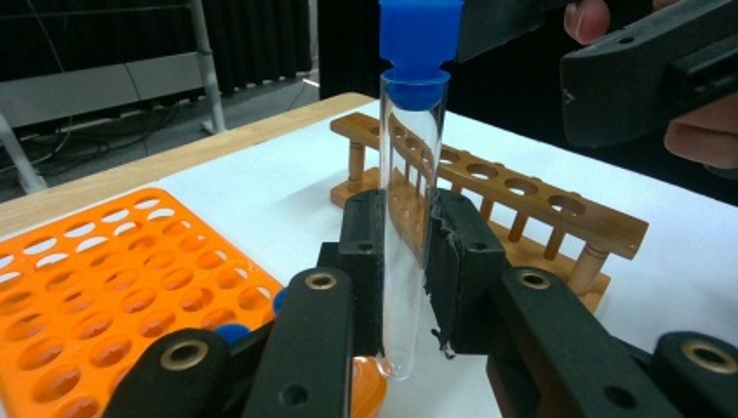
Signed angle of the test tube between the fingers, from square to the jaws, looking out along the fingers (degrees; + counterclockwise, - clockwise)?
0
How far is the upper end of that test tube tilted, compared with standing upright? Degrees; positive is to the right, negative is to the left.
-3
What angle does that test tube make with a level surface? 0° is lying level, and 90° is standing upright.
84 degrees
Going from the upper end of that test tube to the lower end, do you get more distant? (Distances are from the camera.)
yes
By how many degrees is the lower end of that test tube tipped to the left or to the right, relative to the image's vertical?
to the left by 4 degrees
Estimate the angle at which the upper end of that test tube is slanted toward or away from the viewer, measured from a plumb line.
away from the viewer by 5 degrees
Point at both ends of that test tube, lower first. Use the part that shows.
(396,379) and (417,71)
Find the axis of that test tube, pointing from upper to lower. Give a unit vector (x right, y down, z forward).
x=-0.01, y=0.86, z=0.51
